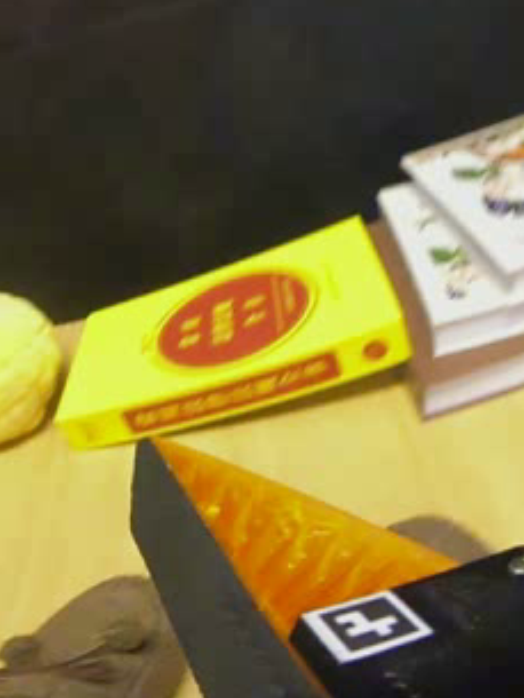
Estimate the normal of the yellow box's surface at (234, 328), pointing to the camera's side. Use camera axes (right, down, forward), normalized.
[-0.33, -0.74, -0.59]
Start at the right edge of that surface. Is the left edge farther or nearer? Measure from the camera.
Farther
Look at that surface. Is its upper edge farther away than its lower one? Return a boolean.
True
